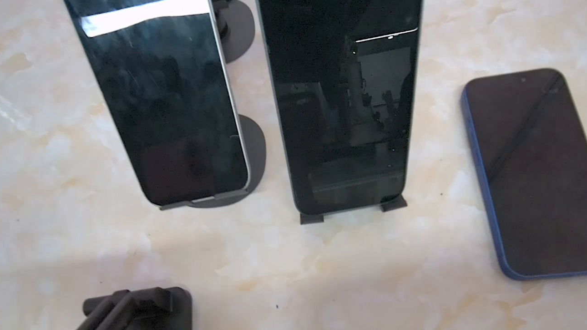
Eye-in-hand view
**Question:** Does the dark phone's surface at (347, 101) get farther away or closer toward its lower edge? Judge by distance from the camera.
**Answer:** Farther away

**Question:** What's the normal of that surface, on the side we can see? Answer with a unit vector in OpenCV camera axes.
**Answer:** [0.05, 0.48, -0.88]

